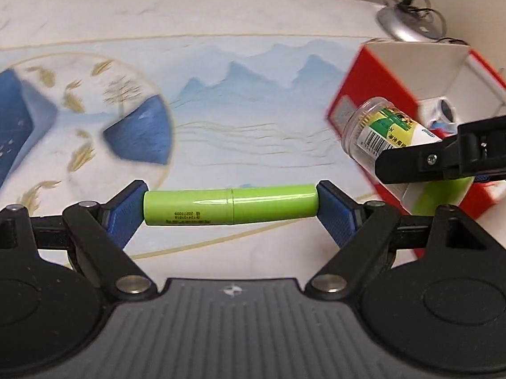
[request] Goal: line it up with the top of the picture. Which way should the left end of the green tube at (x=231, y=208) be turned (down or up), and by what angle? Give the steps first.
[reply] Ends: left (x=143, y=208); right (x=318, y=203)
Result: turn it up by 2°
